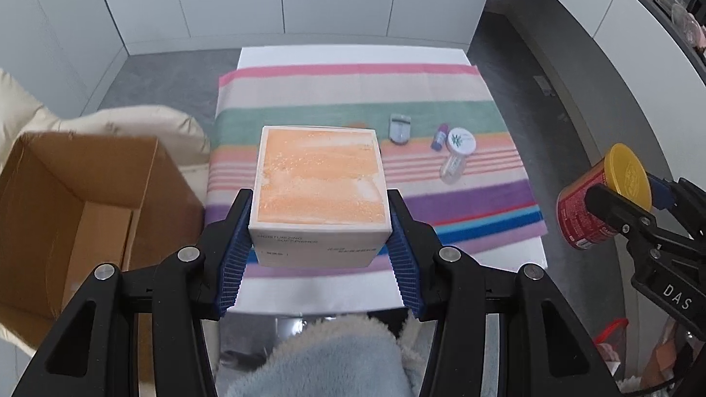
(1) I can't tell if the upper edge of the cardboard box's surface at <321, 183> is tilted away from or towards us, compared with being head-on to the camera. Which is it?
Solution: away
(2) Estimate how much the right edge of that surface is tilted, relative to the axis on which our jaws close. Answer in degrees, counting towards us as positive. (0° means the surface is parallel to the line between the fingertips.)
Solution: -3
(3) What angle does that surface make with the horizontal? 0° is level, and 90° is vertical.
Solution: 6°
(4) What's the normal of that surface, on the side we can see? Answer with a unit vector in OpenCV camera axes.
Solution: x=0.17, y=-0.46, z=-0.87
